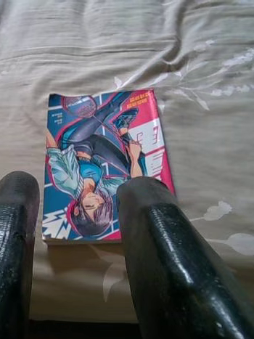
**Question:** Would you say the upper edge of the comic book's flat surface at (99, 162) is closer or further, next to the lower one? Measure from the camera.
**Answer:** further

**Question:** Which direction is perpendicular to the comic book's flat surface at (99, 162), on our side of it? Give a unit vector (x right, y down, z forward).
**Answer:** [0.05, -0.51, -0.86]

